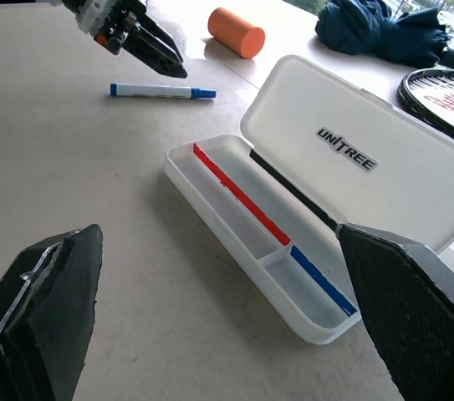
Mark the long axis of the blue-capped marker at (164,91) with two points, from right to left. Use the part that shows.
(216,94) and (110,88)
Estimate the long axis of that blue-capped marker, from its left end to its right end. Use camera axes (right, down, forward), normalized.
(0.93, -0.02, 0.37)
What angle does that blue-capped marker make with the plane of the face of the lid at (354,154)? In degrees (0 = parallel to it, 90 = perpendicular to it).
60 degrees
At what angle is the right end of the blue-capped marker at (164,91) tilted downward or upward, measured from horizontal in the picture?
down by 3 degrees
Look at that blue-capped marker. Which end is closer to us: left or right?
left
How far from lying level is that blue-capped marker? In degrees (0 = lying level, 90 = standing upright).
4 degrees
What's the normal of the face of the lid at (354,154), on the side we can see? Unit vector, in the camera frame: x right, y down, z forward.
(-0.62, 0.05, -0.78)
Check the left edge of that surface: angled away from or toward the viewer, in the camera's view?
away
